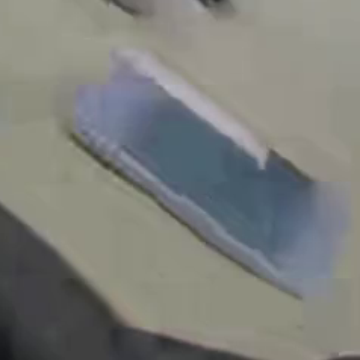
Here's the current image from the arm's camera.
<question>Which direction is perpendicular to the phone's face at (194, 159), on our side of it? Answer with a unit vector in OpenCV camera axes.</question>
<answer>(0.48, -0.57, -0.66)</answer>
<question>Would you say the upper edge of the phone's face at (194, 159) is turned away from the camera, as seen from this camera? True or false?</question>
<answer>True</answer>
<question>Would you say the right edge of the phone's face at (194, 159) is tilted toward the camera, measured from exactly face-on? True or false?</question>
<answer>False</answer>
